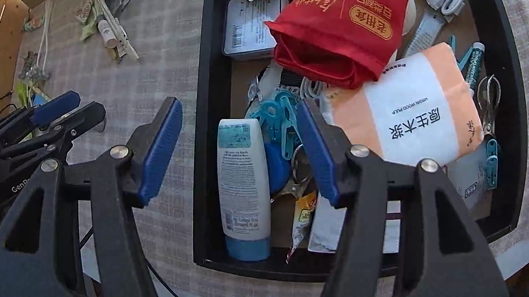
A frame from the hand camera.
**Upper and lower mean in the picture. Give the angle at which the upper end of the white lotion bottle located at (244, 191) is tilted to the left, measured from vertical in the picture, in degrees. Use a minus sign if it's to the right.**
5

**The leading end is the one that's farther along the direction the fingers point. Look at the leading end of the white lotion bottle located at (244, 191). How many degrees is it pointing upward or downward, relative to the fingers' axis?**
61 degrees upward

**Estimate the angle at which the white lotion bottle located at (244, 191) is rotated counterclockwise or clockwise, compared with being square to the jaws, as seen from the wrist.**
5 degrees counterclockwise

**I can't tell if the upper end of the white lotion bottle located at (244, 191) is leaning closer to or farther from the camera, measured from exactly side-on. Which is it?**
Closer to the camera

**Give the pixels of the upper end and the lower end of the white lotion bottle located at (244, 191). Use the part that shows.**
(238, 118) and (250, 262)

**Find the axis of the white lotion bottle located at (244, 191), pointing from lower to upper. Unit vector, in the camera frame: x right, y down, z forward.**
x=-0.08, y=-0.98, z=-0.20

